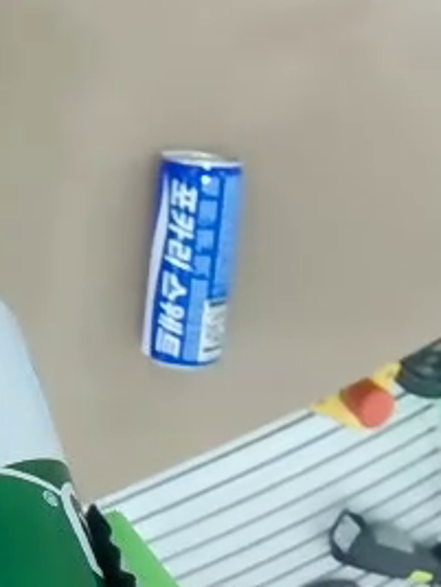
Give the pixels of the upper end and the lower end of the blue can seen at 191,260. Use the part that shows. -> 202,153 and 178,367
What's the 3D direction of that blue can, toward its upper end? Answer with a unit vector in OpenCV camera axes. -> x=0.13, y=-0.95, z=-0.27
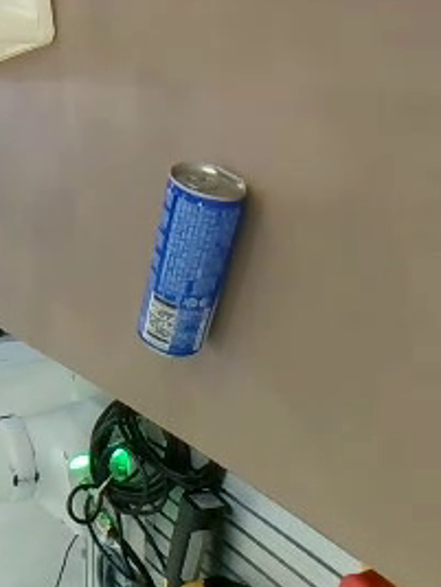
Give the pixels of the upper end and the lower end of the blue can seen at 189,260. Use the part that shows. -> 212,164 and 165,354
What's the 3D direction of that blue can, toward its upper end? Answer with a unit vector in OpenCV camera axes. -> x=0.25, y=-0.84, z=-0.48
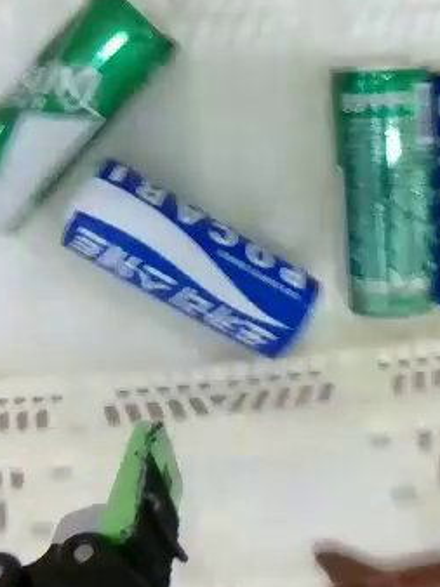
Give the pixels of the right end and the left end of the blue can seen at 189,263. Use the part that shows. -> 302,328 and 77,196
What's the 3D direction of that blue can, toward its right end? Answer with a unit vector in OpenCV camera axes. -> x=0.85, y=0.49, z=0.19
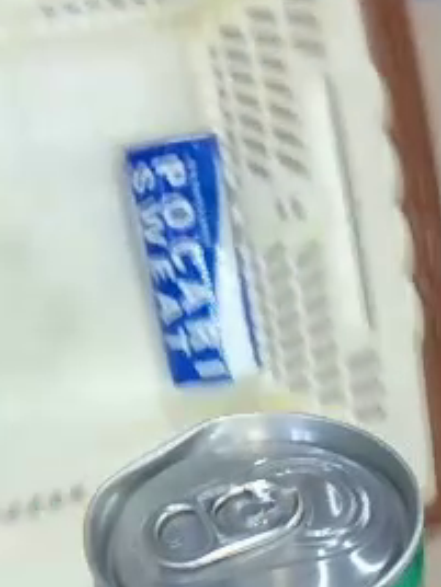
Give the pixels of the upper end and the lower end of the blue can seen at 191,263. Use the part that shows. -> 167,140 and 215,386
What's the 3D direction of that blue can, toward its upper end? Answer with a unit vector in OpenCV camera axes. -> x=-0.19, y=-0.98, z=-0.09
